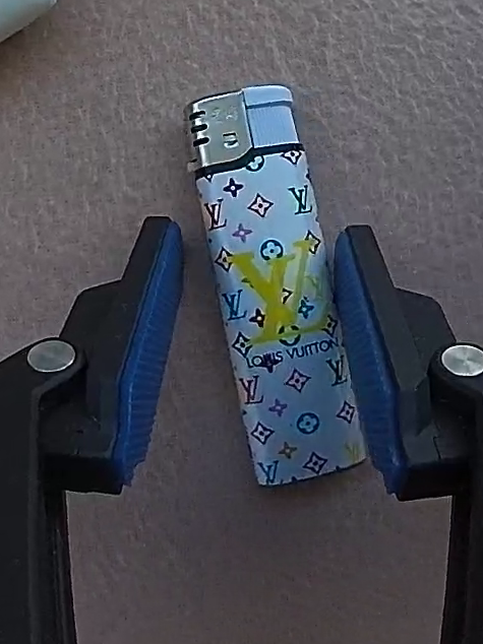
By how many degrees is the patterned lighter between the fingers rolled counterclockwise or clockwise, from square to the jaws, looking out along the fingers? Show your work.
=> Ends: upper <241, 88>; lower <312, 479>
Axis, lower to upper (right, down, forward): (-0.17, -0.99, -0.04)
Fingers: (0.01, -0.62, 0.79)
Result: 12° counterclockwise
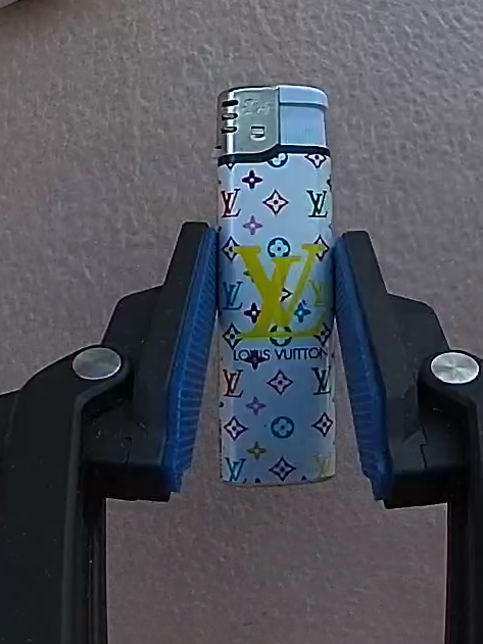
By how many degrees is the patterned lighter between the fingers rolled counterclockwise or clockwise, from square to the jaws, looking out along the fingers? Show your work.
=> Ends: upper <272, 86>; lower <277, 485>
Axis, lower to upper (right, down, forward): (0.00, -1.00, -0.04)
Fingers: (0.04, -0.61, 0.79)
Result: 1° counterclockwise
